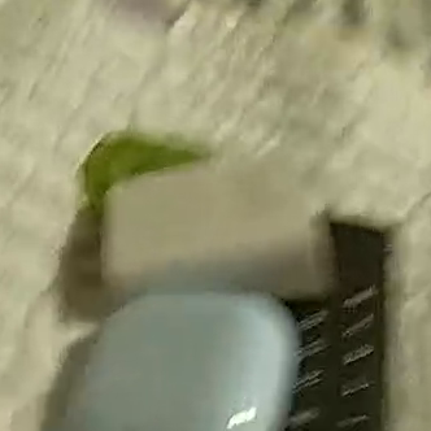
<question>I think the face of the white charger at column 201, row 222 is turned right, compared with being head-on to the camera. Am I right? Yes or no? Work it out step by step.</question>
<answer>Normal (right, down, forward): [-0.22, -0.69, -0.69]
Result: No</answer>
